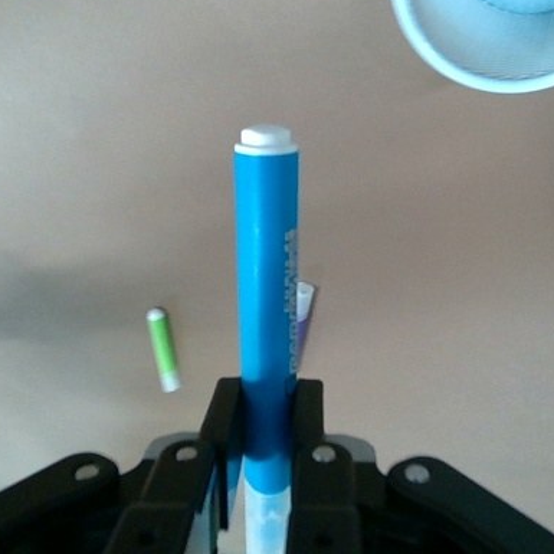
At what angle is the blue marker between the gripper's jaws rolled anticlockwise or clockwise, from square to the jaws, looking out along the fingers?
2° clockwise
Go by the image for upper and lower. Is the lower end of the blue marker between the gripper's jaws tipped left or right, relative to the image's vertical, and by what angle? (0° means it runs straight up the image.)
0°
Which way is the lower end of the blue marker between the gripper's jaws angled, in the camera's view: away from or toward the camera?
away from the camera
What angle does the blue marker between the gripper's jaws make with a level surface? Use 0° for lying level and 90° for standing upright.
21°
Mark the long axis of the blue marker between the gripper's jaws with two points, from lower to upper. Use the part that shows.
[268, 552] and [266, 125]
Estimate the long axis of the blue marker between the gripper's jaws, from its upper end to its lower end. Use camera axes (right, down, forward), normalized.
[0.00, 0.94, 0.35]
